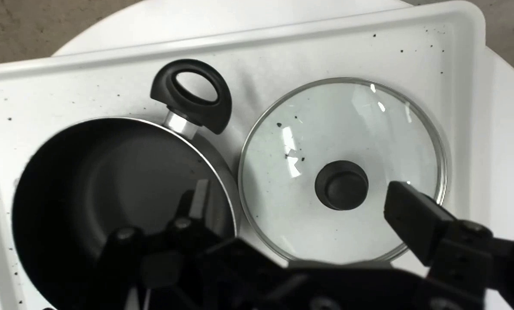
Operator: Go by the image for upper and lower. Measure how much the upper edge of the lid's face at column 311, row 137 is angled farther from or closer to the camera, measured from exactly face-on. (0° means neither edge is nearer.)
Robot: 6 deg closer to the camera
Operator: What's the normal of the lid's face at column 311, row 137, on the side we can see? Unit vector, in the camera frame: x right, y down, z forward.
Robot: x=-0.05, y=0.16, z=-0.99
